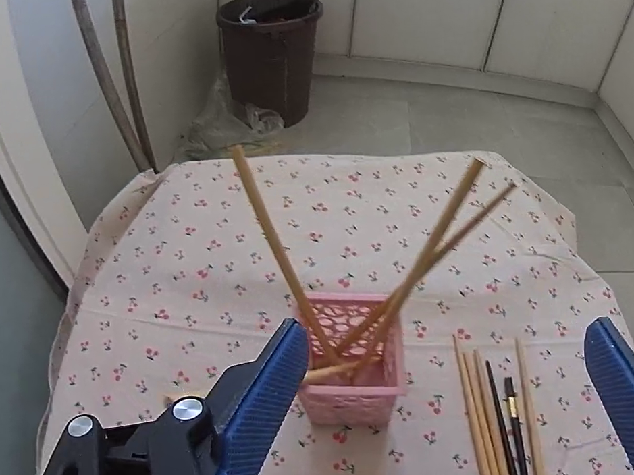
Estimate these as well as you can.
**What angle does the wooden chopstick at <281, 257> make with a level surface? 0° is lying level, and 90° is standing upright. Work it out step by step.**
Ends: lower <336, 364>; upper <234, 145>
Axis, upper to lower (right, down, forward): (0.38, 0.88, 0.28)
Up: (-0.04, -0.65, -0.76)
Result: 53 degrees.

